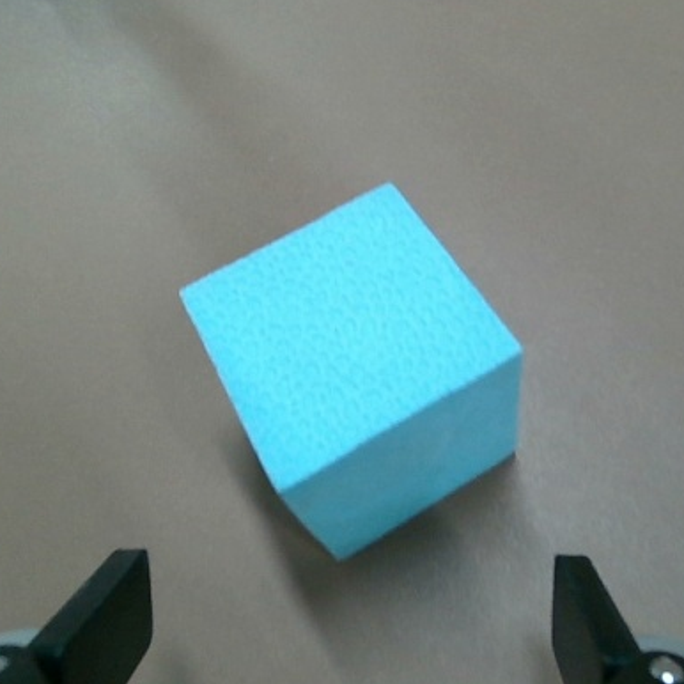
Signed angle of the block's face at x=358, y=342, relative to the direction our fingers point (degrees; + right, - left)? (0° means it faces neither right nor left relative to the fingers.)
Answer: -6
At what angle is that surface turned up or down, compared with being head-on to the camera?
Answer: 29 degrees up
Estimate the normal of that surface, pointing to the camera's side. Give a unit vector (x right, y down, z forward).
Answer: [-0.16, -0.48, -0.86]
